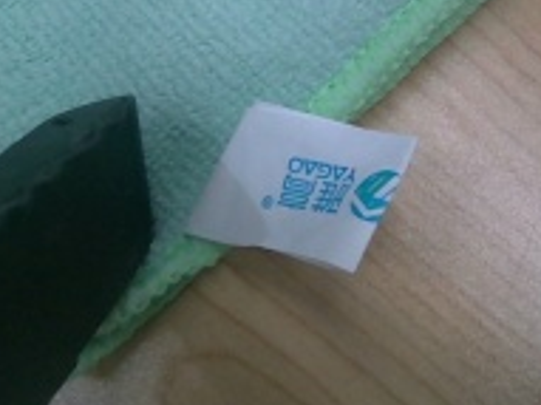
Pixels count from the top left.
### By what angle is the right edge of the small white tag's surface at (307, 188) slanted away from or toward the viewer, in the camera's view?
toward by 12 degrees

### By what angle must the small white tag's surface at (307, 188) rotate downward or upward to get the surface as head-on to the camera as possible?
turn it down by 8 degrees

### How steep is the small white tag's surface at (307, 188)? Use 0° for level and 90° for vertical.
6 degrees

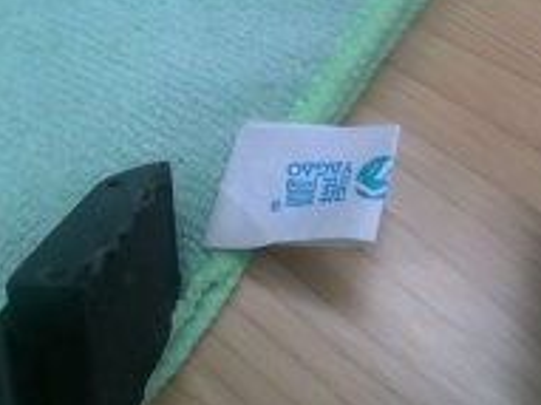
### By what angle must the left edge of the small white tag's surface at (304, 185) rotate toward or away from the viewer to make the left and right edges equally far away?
turn it toward the viewer by 15 degrees

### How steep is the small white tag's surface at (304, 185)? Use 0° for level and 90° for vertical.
13 degrees

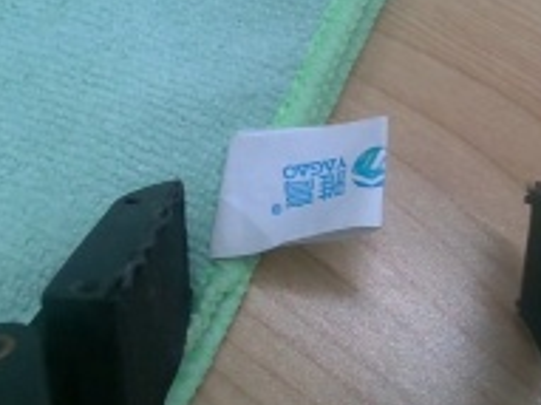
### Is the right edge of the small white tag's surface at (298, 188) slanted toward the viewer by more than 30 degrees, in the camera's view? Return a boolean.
false

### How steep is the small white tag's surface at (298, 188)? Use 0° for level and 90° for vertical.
19 degrees

